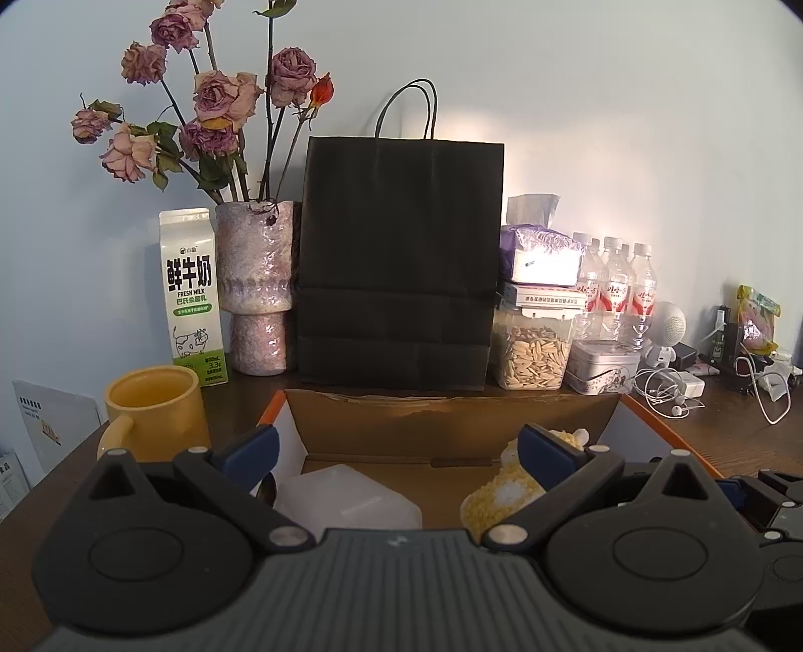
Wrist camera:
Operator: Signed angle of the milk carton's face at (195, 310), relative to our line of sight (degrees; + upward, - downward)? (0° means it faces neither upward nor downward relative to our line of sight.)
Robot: -11
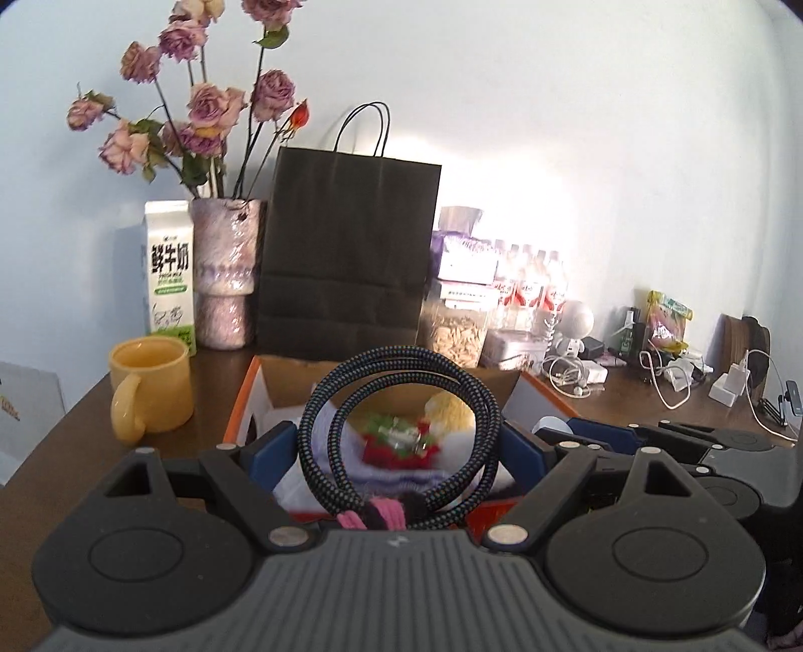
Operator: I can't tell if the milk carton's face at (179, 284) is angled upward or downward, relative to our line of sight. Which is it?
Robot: Down
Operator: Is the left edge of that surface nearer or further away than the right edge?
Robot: Nearer
